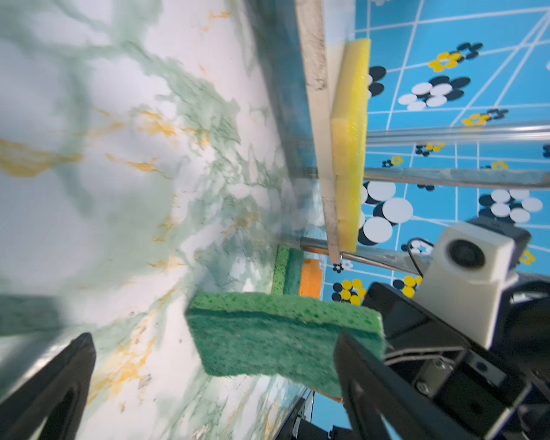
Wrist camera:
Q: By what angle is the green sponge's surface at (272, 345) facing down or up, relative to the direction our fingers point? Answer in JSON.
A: {"direction": "down", "degrees": 4}
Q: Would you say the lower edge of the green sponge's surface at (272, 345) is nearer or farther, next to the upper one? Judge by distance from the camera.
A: farther
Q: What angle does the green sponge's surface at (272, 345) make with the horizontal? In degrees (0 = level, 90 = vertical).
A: 74 deg
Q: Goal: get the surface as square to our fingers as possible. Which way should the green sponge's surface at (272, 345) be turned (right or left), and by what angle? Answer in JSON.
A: {"turn": "right", "degrees": 15}
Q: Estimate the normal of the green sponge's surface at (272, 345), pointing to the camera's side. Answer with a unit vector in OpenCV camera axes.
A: x=-0.04, y=0.54, z=-0.84
